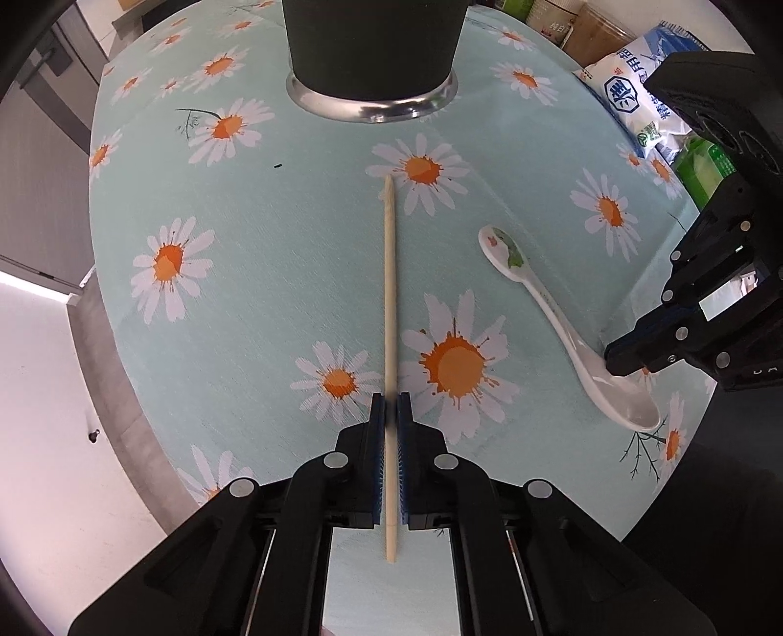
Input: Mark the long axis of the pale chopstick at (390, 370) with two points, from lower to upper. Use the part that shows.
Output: (392, 562) and (389, 175)
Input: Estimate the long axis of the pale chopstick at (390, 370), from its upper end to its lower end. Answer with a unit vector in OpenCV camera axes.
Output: x=0.01, y=0.99, z=-0.16
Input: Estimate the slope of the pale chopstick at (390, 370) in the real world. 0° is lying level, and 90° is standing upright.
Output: 0 degrees.
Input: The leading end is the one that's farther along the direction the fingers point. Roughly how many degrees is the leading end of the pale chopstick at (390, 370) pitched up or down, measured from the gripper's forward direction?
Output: 67 degrees up.
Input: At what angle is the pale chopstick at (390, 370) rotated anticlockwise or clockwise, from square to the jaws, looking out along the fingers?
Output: 1 degree anticlockwise.
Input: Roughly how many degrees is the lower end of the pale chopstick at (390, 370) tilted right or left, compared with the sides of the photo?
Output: 0 degrees.
